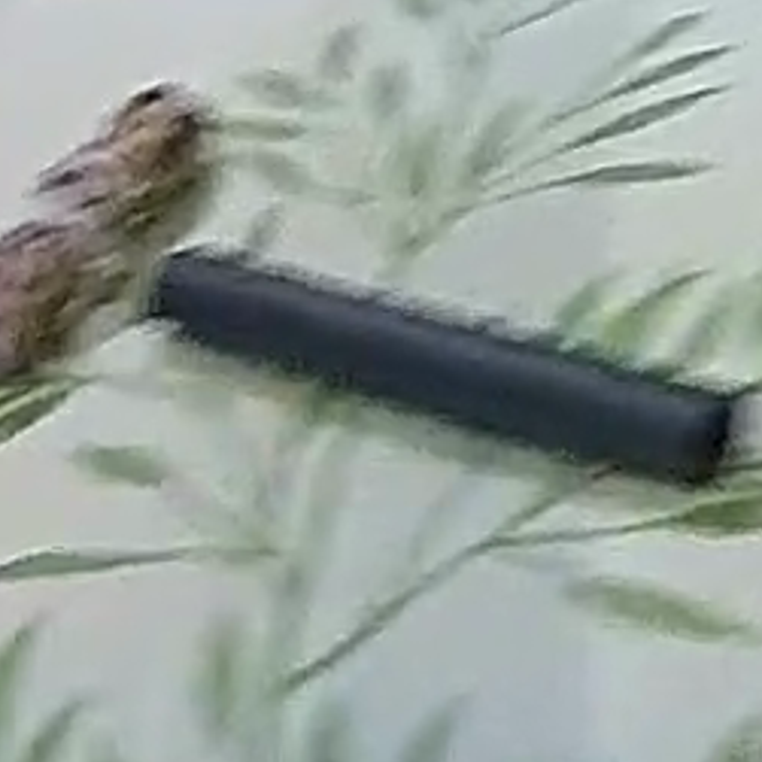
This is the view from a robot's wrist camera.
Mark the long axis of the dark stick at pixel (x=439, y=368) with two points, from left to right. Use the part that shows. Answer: (x=151, y=279) and (x=732, y=452)
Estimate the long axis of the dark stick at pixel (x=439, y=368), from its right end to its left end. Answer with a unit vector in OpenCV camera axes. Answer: (-0.74, -0.21, 0.63)
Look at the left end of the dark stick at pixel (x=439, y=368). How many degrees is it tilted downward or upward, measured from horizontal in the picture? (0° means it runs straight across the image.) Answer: 17° upward
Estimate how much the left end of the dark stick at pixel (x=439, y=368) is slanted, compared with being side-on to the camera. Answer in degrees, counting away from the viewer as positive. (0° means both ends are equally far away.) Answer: 39
